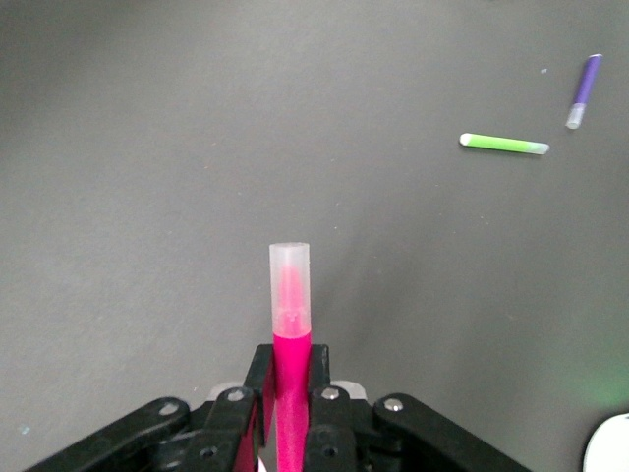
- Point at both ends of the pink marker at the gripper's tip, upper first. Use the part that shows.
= (290, 243) and (293, 471)
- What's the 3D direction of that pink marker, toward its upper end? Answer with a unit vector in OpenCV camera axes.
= x=-0.02, y=-1.00, z=0.03
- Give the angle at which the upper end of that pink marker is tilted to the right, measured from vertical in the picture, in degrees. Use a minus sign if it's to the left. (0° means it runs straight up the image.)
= -1
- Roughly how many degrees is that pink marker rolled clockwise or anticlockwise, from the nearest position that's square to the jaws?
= 0°
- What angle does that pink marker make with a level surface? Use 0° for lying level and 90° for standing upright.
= 7°
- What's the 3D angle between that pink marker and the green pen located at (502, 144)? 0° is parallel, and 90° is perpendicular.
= 87°
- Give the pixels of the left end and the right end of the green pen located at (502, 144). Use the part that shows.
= (459, 139) and (548, 149)
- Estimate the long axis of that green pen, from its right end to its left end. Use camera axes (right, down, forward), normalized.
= x=-0.97, y=-0.04, z=-0.23
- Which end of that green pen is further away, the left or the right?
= Right
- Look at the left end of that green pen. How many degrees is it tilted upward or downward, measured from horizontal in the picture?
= Up by 7°
